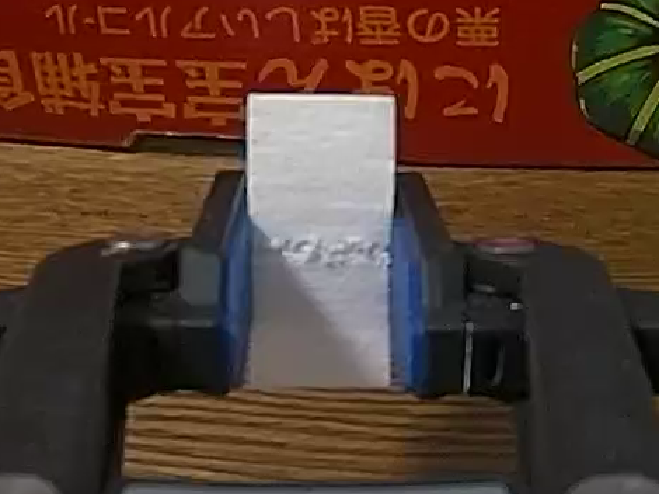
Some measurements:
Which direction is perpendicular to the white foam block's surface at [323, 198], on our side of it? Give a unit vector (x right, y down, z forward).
[-0.02, -0.06, -1.00]

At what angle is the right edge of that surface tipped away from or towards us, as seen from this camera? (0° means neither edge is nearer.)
Towards us by 2°

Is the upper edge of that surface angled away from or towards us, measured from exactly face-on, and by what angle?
Away from us by 6°

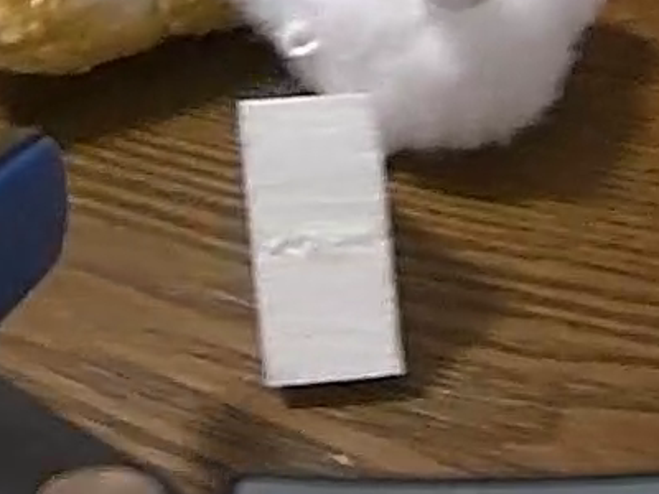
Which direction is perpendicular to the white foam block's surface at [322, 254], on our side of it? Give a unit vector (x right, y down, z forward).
[-0.22, 0.26, -0.94]

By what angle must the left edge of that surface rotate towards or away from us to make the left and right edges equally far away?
Turn it towards us by 13°

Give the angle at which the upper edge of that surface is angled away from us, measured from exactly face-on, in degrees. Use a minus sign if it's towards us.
-16

